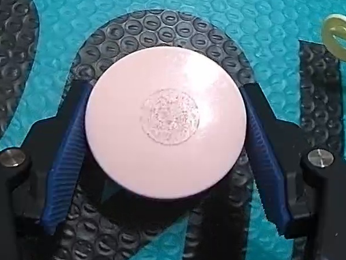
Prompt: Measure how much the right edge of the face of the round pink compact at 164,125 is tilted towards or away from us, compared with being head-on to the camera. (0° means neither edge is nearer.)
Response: 3 degrees away

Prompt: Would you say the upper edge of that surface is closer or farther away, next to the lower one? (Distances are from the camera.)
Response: Farther away

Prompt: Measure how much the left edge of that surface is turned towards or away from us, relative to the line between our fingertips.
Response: 2 degrees towards

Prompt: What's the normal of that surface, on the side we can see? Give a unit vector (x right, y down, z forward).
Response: x=0.08, y=-0.22, z=-0.97

